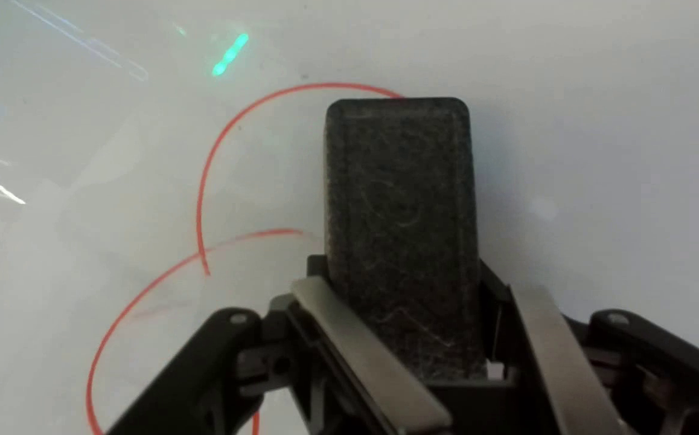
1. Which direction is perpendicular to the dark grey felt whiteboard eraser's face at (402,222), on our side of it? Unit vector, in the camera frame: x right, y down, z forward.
x=0.05, y=-0.08, z=-1.00
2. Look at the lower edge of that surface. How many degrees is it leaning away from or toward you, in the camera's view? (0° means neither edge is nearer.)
4 deg toward me
